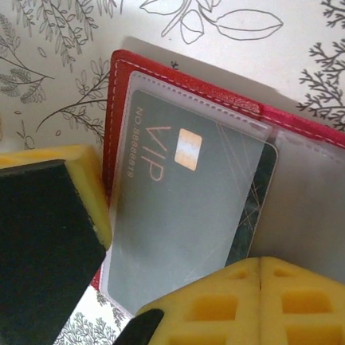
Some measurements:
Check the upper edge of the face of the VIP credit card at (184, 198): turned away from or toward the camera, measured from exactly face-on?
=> toward the camera
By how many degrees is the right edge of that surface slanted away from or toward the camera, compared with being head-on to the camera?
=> toward the camera by 39 deg
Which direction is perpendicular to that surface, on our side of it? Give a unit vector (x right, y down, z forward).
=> (-0.63, 0.25, -0.74)
